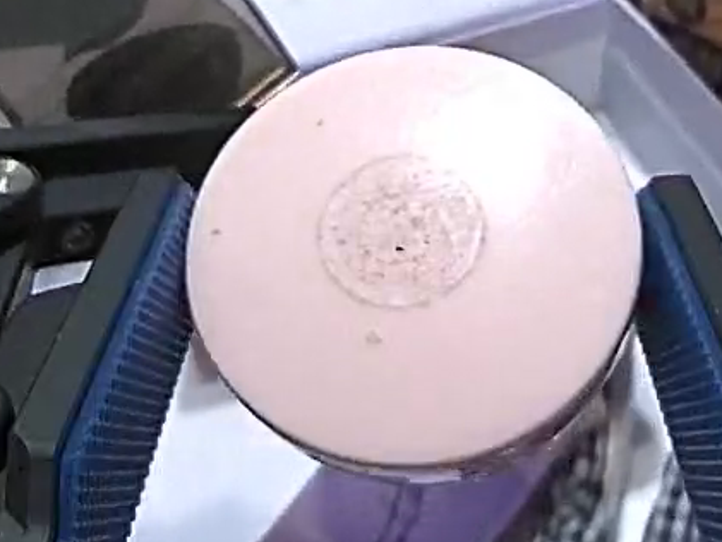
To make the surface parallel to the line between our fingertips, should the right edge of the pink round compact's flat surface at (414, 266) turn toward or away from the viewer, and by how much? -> Turn it 7° away from the viewer
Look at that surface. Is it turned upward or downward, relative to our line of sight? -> Up
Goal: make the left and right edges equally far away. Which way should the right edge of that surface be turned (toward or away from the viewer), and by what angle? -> Turn it 7° away from the viewer
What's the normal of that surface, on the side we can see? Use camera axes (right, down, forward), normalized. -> (-0.16, -0.31, -0.94)
